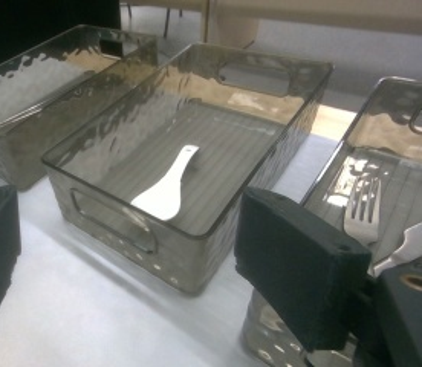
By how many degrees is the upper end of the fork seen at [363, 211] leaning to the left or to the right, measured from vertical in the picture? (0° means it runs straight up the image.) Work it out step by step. Ends: upper [367, 177]; lower [360, 244]
Result: 6° right
